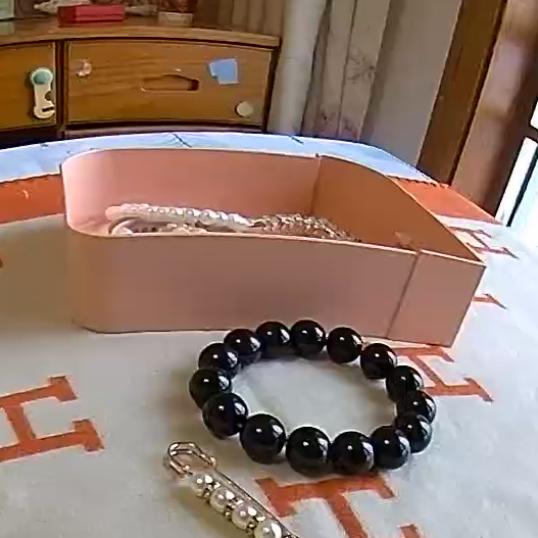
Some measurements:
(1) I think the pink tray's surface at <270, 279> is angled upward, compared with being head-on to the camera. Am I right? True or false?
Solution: false
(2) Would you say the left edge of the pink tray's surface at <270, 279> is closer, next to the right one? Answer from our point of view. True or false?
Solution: true
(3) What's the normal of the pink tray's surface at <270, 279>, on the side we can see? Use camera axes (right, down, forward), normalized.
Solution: (0.25, 0.47, -0.85)
